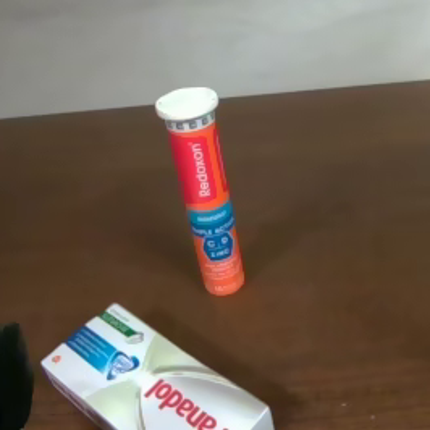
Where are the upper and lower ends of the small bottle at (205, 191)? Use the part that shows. (184, 88) and (226, 295)
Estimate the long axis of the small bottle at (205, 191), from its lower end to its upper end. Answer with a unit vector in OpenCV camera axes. (-0.16, -0.77, -0.62)
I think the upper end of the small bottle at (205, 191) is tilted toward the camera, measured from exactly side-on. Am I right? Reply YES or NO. YES
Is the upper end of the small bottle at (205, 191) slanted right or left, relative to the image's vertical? Left.
